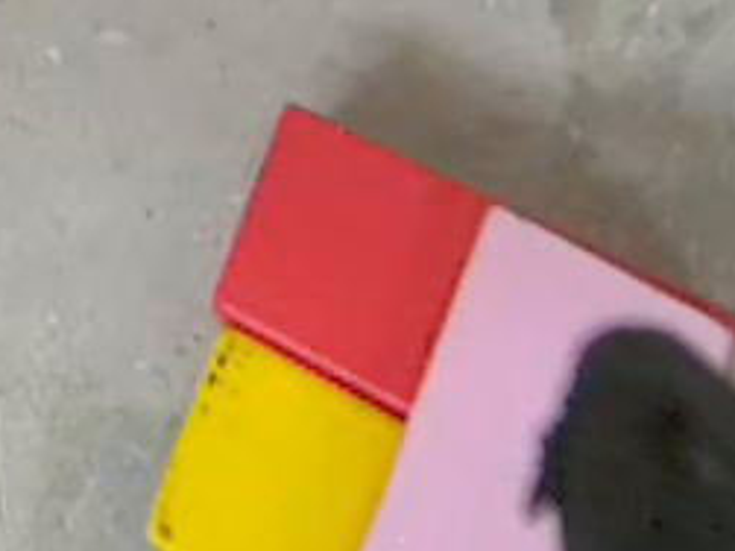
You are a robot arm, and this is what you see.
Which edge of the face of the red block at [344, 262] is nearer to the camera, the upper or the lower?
lower
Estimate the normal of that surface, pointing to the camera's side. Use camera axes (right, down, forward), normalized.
[-0.06, -0.21, -0.98]
